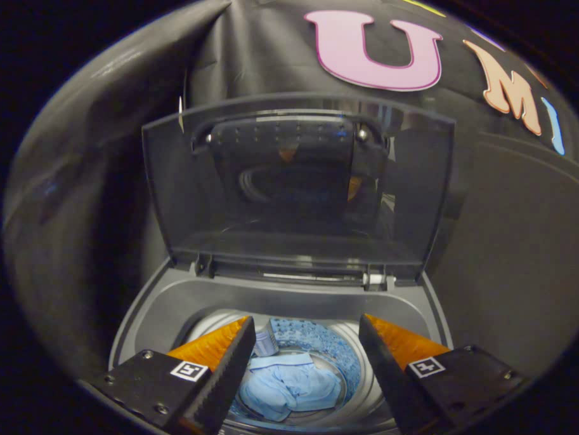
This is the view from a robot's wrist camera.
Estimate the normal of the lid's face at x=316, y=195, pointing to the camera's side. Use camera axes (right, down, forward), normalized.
x=-0.16, y=0.43, z=-0.89
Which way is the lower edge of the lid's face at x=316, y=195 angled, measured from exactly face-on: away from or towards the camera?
Away from the camera
